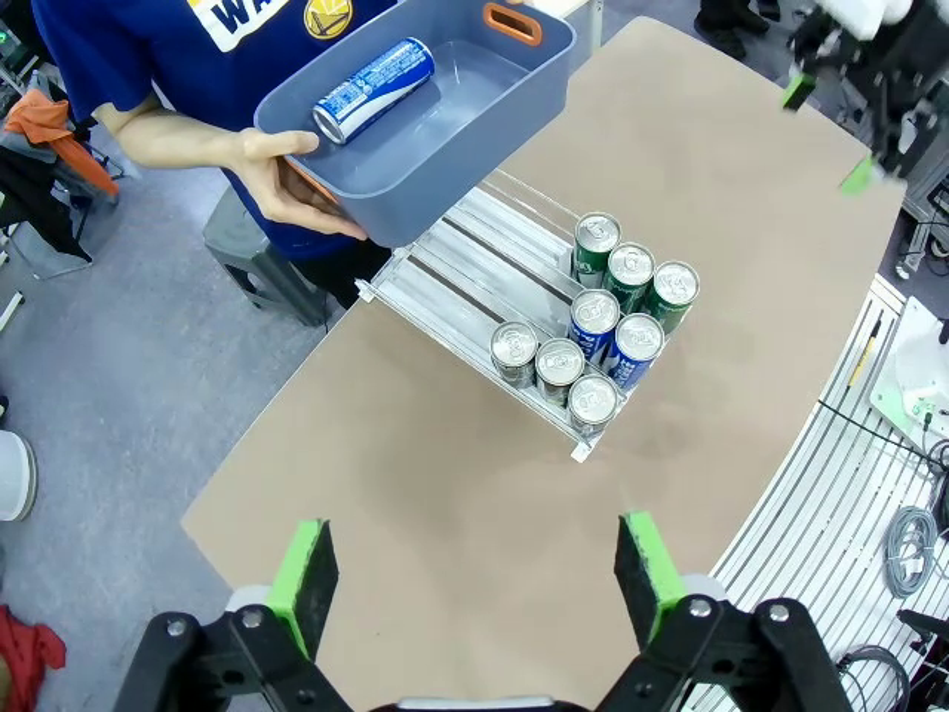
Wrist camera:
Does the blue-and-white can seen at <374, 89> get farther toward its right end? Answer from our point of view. yep
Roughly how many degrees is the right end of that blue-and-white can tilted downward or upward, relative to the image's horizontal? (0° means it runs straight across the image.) 37° up
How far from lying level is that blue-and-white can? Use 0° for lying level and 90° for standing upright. 2°
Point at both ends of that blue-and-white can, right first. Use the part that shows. <429, 49> and <321, 130>
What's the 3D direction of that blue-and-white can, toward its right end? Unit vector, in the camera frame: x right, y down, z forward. (0.71, -0.70, 0.14)
